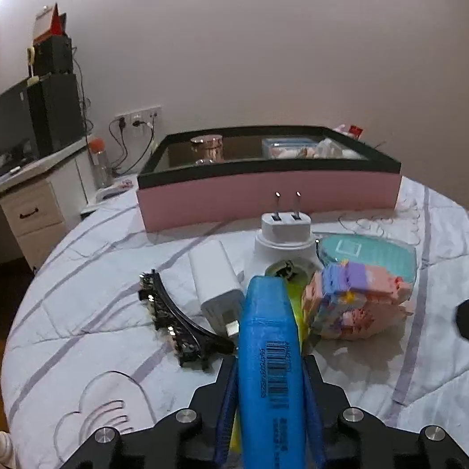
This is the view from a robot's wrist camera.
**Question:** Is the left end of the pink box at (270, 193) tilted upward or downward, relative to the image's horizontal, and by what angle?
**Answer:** down by 5 deg

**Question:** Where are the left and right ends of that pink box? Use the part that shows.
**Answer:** (139, 213) and (401, 189)

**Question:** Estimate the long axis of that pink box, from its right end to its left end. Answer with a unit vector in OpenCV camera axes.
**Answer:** [-0.99, 0.13, -0.06]

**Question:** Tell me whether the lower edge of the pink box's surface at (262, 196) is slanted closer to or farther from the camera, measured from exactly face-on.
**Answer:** farther

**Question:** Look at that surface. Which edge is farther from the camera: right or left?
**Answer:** right

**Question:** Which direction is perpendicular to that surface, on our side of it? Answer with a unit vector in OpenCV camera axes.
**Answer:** [0.11, 0.45, -0.89]

